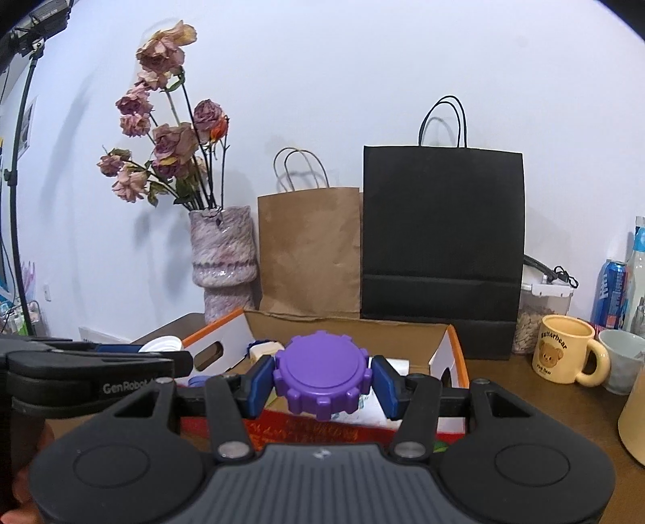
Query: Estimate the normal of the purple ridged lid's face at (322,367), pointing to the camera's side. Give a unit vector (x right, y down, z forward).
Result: (0.04, -0.84, -0.55)
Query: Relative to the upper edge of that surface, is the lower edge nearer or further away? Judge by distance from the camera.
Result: Nearer.
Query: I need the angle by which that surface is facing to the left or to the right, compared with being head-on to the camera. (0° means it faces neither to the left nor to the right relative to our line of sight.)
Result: Right by 3 degrees.
